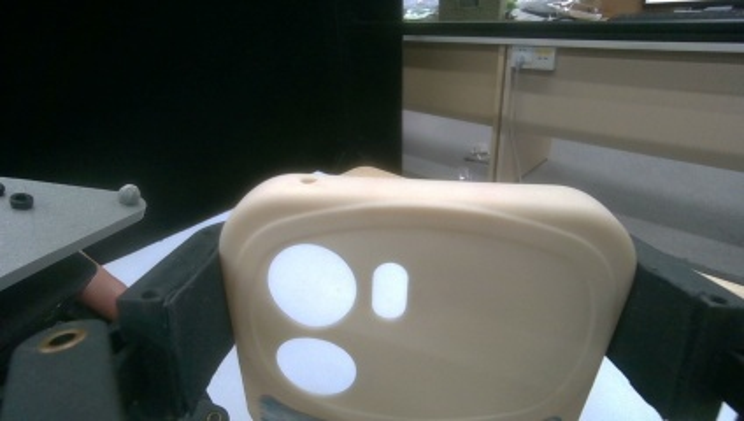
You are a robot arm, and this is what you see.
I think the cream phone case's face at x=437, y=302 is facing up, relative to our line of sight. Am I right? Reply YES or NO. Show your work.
Normal (right, down, forward): (-0.08, 0.29, -0.95)
Result: NO
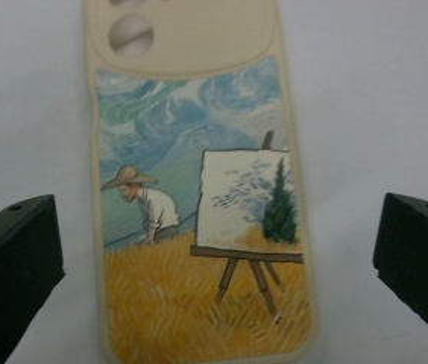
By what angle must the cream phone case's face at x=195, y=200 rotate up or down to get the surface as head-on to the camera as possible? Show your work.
Normal (right, down, forward): (0.10, -0.17, -0.98)
Result: Turn it down by 6 deg
